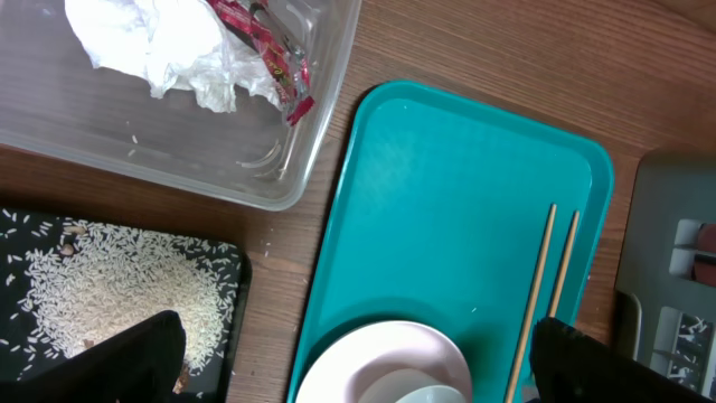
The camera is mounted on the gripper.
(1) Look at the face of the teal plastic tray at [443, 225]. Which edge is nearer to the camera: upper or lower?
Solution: the upper edge
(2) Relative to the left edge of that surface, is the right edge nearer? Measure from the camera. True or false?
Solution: false
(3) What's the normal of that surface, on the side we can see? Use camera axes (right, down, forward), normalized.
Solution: [0.22, 0.10, -0.97]
